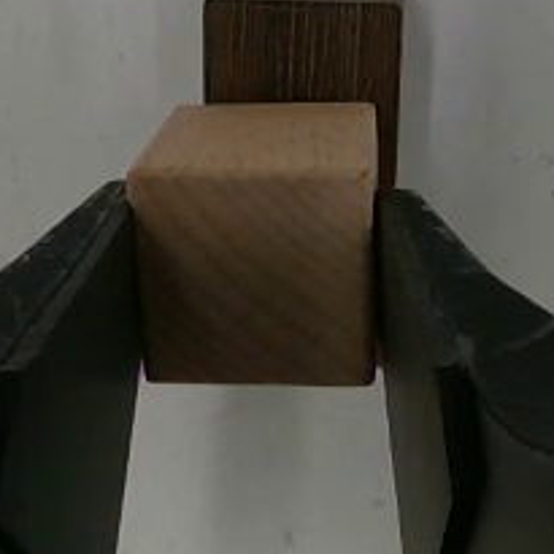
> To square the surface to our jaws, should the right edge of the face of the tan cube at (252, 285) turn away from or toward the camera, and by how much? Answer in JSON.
{"turn": "away", "degrees": 8}
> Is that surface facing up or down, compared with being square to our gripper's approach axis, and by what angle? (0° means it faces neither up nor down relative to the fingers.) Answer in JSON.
{"direction": "up", "degrees": 37}
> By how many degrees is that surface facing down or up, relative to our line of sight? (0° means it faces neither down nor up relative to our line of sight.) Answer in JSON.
{"direction": "down", "degrees": 24}
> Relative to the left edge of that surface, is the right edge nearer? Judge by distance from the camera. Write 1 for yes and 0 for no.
1
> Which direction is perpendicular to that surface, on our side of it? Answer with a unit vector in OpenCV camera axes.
(-0.16, 0.39, -0.90)
